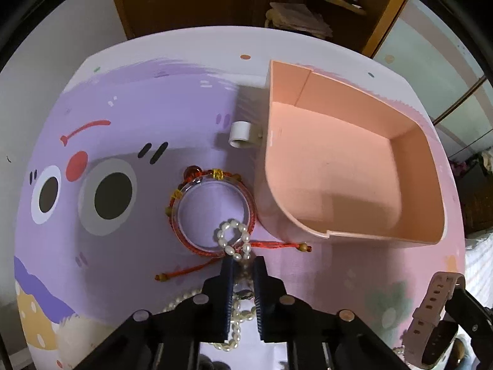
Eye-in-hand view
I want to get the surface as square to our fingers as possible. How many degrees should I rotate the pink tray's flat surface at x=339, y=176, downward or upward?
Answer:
turn it down by 27°
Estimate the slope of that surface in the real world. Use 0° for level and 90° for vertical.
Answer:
1°
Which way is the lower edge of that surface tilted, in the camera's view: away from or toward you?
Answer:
toward
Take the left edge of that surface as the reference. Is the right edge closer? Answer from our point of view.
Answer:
no
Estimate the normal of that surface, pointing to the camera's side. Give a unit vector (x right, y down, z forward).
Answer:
x=0.10, y=-0.34, z=-0.94
